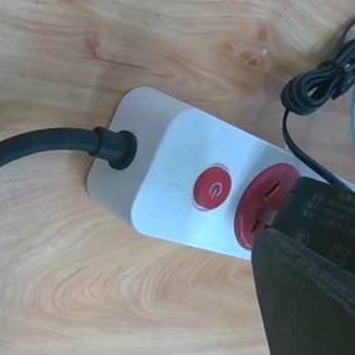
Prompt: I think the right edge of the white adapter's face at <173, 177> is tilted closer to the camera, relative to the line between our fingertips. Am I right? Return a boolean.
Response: false

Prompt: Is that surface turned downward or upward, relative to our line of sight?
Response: down

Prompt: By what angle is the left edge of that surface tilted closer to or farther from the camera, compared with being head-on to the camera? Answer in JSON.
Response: {"direction": "closer", "degrees": 40}

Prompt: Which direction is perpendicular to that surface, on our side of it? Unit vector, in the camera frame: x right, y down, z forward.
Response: [0.62, 0.34, -0.71]

